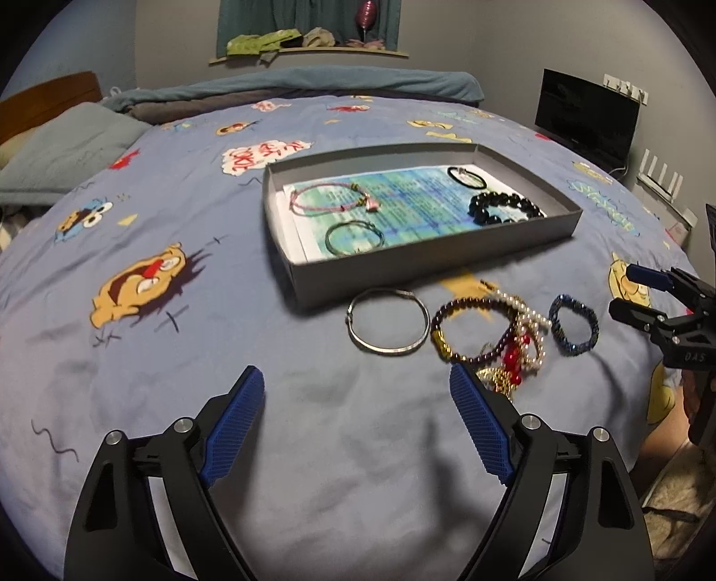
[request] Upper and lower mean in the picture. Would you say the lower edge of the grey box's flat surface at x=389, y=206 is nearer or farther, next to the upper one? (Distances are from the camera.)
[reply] nearer
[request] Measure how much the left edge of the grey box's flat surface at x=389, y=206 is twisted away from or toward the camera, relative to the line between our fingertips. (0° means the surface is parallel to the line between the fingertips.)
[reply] 1 degree away from the camera
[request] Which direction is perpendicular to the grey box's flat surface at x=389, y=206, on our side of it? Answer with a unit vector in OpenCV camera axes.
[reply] (0.00, -0.68, -0.73)
